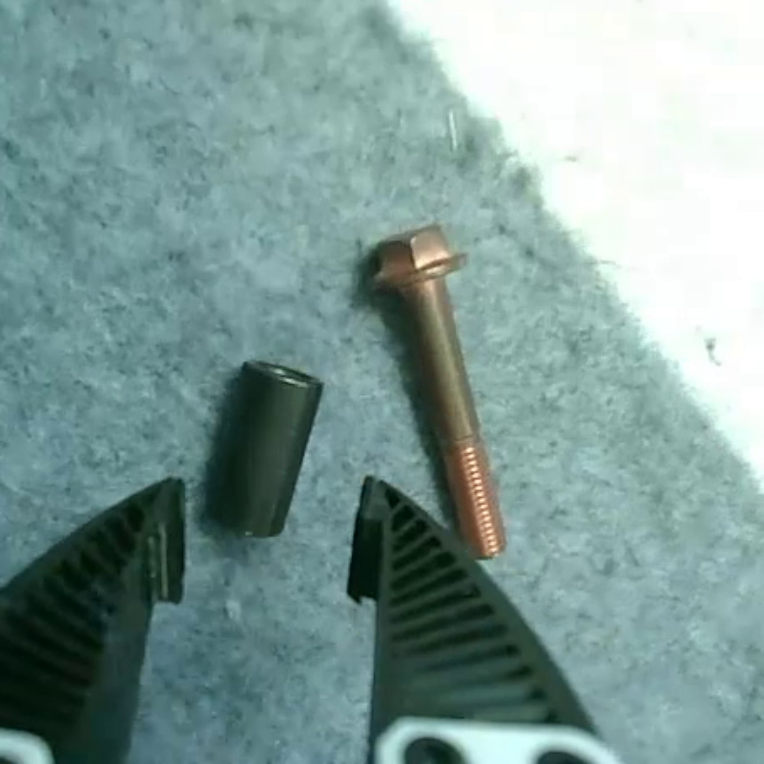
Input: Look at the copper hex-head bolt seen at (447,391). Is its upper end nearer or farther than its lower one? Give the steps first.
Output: Ends: upper (408,231); lower (488,558)
Axis, lower to upper (right, down, forward): x=-0.24, y=-0.93, z=-0.28
Result: Nearer.
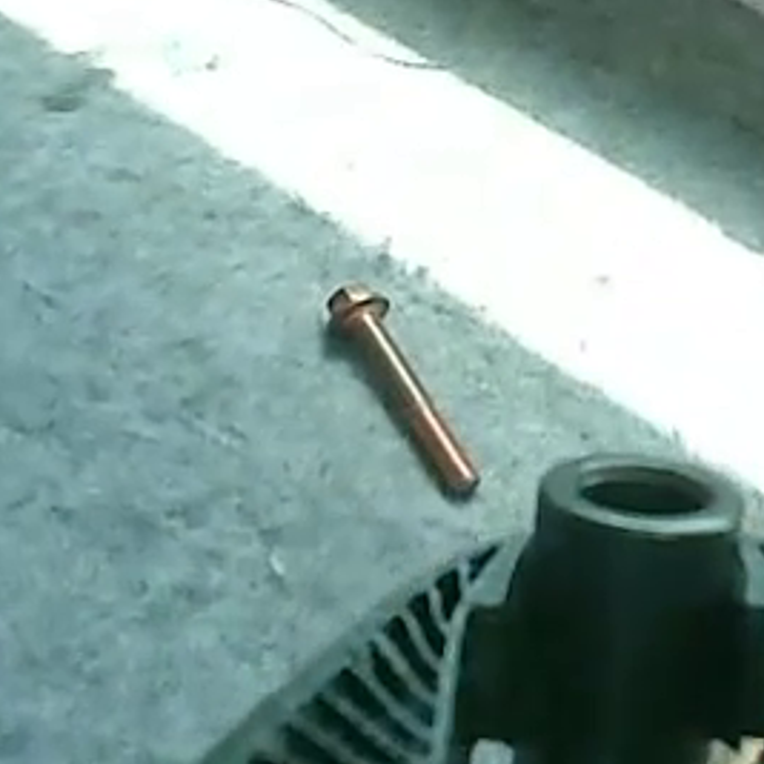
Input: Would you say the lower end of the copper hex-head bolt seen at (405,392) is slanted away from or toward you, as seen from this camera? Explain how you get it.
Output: Ends: lower (468,495); upper (340,286)
Axis, upper to lower (right, down, forward): x=0.47, y=0.80, z=-0.38
Result: Toward.
